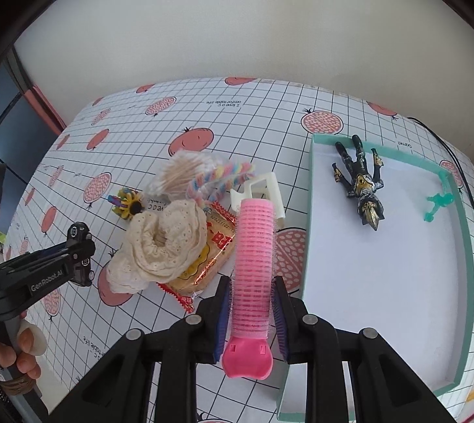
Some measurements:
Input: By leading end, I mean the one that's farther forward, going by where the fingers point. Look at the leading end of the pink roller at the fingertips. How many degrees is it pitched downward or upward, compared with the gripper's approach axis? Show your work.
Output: Ends: upper x=259, y=198; lower x=243, y=378
Axis, lower to upper (right, down, forward): (0.11, -0.94, 0.34)
Fingers: (0.06, -0.17, 0.98)
Result: 60° upward
